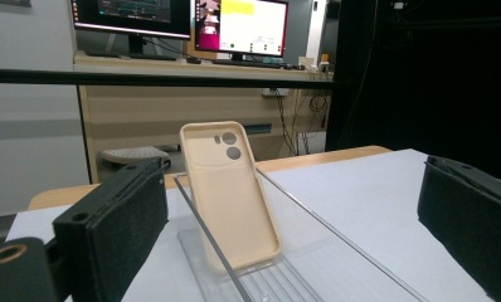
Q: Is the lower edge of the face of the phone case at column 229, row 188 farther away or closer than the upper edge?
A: Closer
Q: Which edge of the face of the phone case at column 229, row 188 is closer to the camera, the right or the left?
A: Left
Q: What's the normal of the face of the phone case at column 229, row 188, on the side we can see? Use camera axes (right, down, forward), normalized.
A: [0.28, -0.50, -0.82]
